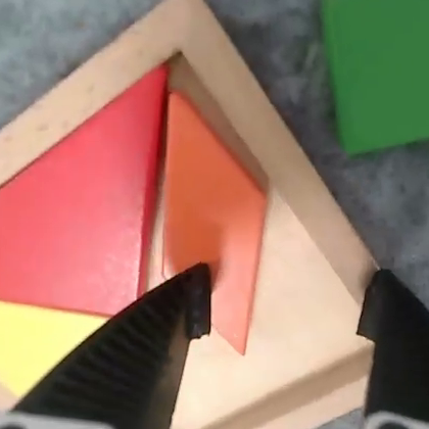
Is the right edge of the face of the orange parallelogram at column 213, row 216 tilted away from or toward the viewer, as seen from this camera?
Toward the viewer
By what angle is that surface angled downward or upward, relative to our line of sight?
26° downward
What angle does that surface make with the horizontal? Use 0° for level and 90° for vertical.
2°
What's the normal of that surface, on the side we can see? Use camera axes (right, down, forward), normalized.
[-0.15, 0.43, -0.89]
